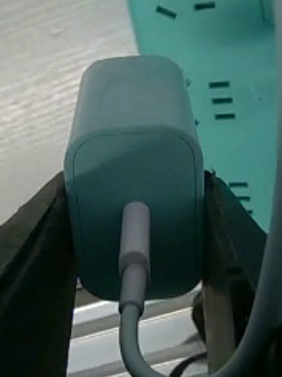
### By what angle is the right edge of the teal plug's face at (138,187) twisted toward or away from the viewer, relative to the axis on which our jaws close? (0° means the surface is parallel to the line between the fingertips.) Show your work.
Normal (right, down, forward): [0.03, 0.39, -0.92]
Line between the fingertips: [1.00, 0.00, -0.05]
Result: 4 deg away from the viewer

